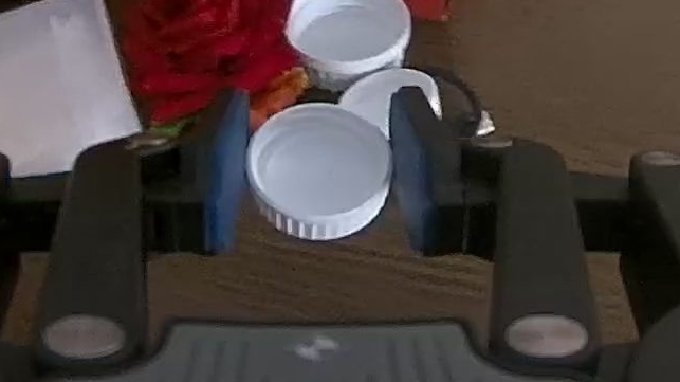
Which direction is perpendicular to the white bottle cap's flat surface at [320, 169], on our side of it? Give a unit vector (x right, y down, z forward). x=0.01, y=-0.41, z=-0.91
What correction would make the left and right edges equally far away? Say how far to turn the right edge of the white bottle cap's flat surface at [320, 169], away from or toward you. Turn it away from me by 1 degree.
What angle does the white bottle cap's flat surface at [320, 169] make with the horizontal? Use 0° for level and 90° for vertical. 13 degrees.
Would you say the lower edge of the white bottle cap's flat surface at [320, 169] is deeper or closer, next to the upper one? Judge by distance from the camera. Closer.
